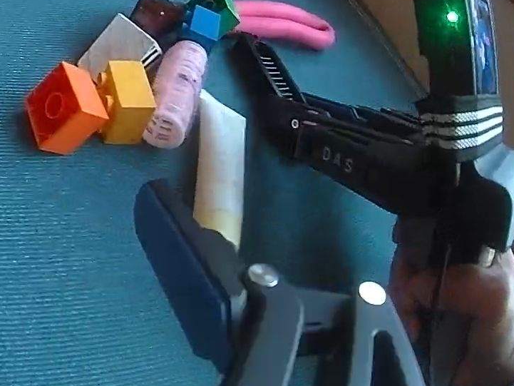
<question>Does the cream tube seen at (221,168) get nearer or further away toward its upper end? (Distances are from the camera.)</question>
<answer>further away</answer>
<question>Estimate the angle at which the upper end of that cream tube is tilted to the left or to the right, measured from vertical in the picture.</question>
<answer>right by 1°</answer>
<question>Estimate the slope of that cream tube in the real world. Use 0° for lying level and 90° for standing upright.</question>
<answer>1°</answer>
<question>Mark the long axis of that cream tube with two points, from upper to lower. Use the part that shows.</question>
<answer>(219,88) and (217,247)</answer>
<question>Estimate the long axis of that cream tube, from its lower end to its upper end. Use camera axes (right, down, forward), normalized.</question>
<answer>(-0.05, -0.83, 0.55)</answer>
